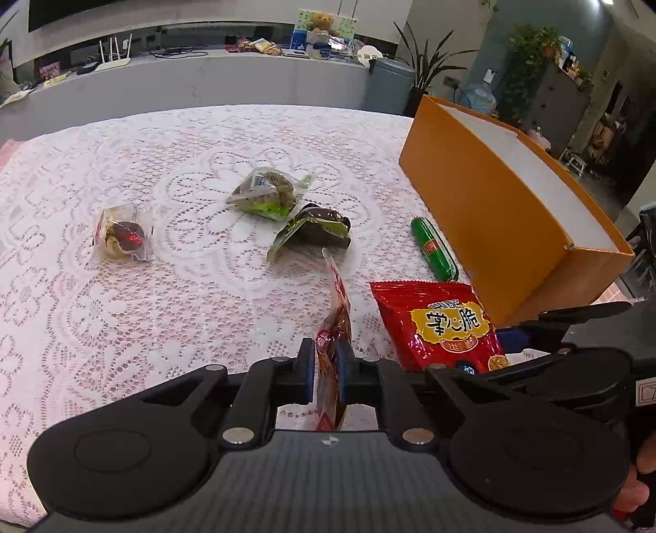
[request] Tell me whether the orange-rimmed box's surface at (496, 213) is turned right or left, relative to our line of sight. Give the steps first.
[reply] Normal (right, down, forward): (-0.96, 0.01, -0.29)
Result: left
